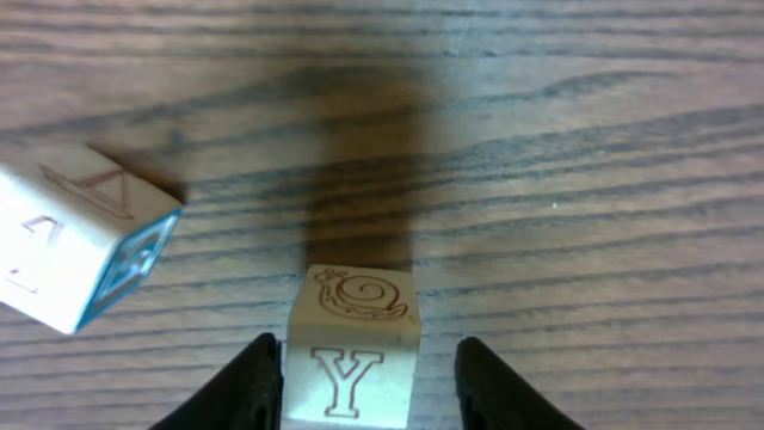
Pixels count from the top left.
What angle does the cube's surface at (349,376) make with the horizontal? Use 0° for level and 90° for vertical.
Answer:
10 degrees
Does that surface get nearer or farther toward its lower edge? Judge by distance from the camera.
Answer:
Farther
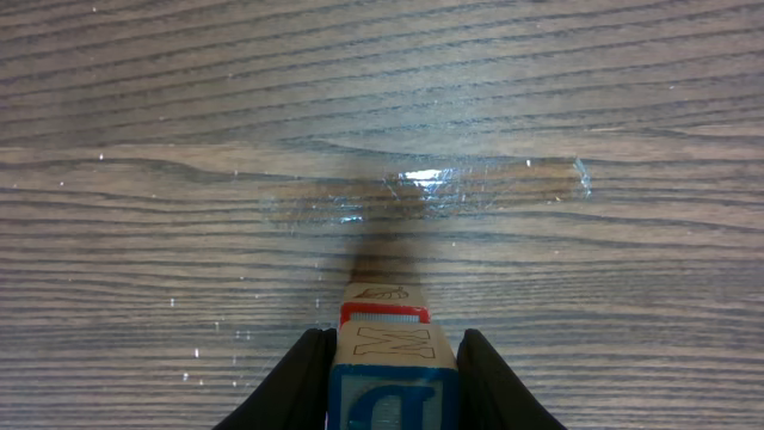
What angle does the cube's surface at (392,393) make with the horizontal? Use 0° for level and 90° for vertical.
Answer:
8 degrees
